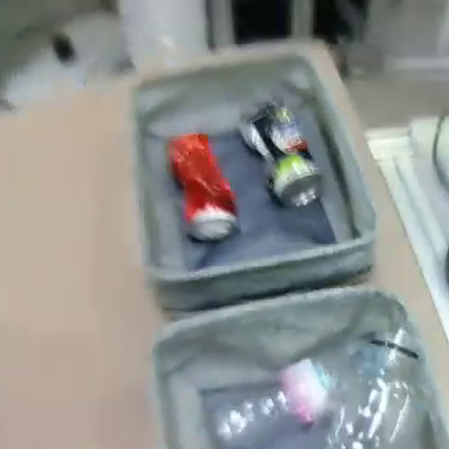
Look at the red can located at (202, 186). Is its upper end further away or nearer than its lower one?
further away
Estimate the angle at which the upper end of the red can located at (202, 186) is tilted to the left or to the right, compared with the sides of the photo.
to the left by 19 degrees
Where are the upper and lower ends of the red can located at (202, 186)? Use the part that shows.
(184, 133) and (221, 239)
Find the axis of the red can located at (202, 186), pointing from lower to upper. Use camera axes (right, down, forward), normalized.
x=-0.30, y=-0.81, z=0.50
